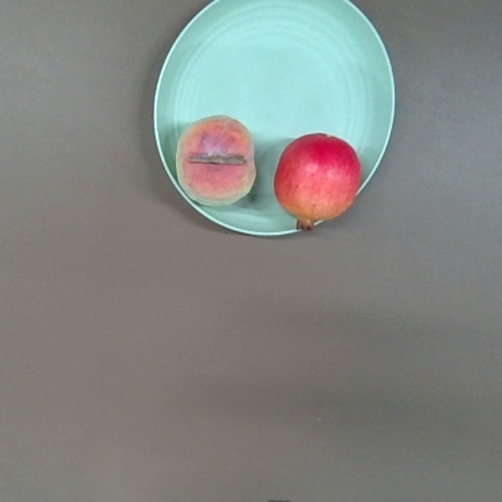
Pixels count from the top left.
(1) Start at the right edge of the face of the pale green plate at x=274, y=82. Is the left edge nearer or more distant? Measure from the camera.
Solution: Nearer
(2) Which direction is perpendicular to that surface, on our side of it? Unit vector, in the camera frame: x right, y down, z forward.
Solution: x=0.15, y=0.16, z=-0.98
